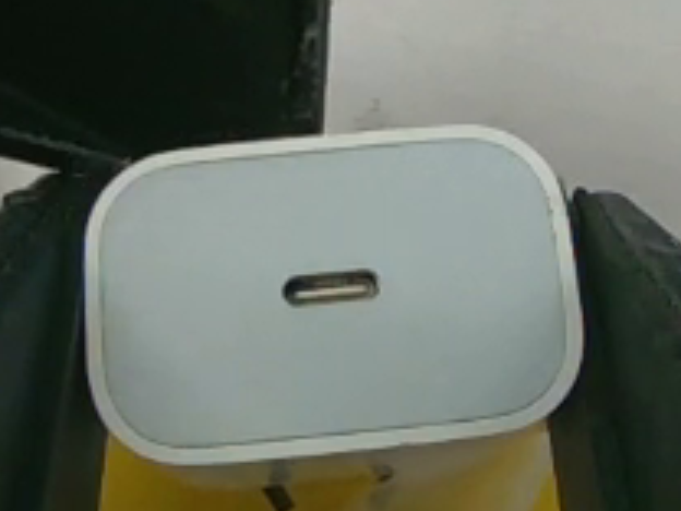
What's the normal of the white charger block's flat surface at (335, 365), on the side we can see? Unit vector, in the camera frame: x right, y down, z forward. (0.00, -0.20, -0.98)
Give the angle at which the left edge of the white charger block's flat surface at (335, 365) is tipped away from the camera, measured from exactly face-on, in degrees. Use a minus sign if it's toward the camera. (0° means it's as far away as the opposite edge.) 0
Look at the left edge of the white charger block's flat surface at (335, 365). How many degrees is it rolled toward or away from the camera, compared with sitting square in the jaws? 1 deg toward the camera.
